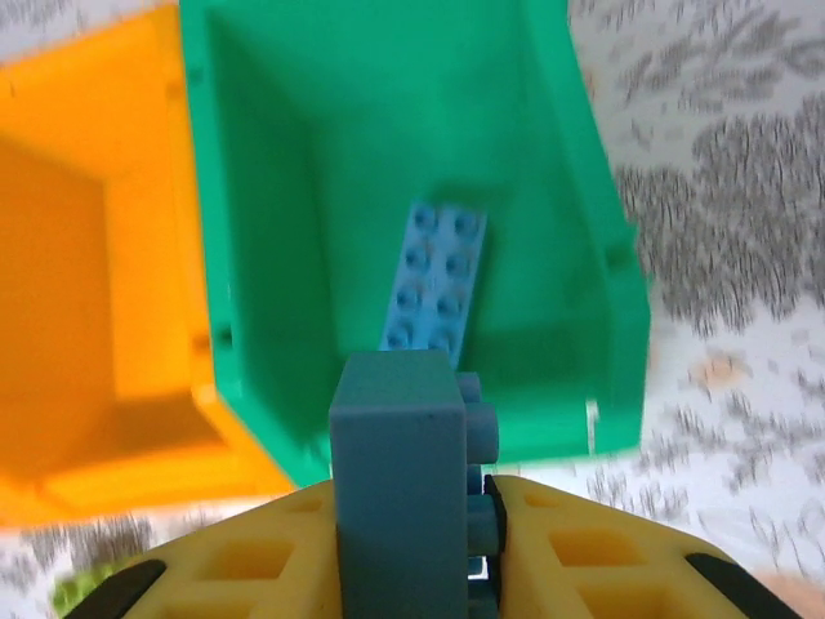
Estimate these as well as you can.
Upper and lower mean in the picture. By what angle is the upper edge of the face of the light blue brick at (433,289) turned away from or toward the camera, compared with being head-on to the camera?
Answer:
away by 8°
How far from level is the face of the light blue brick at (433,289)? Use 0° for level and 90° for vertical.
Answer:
5°
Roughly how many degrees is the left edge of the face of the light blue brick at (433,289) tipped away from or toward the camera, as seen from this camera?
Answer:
away by 6°
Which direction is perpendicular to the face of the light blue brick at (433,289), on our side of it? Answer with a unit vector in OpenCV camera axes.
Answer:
x=-0.15, y=-0.10, z=-0.98
